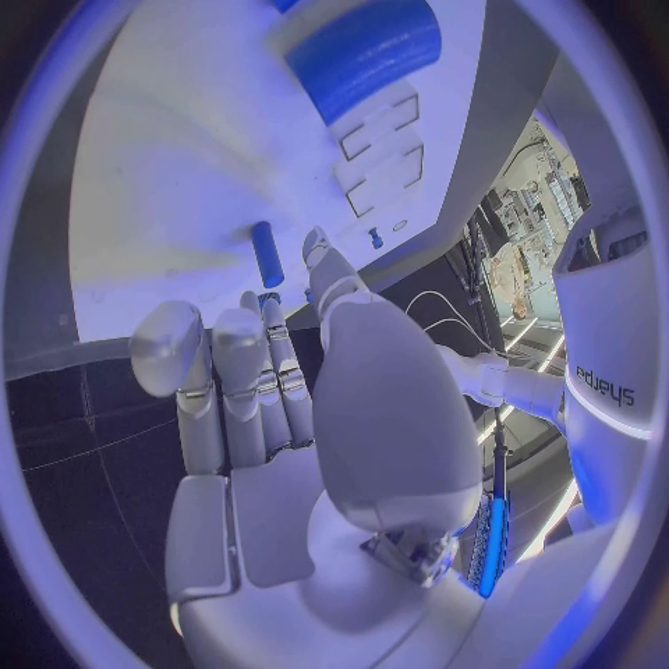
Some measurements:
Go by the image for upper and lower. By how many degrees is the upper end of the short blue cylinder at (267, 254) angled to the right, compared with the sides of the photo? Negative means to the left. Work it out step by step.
Ends: upper (258, 222); lower (275, 286)
Result: -15
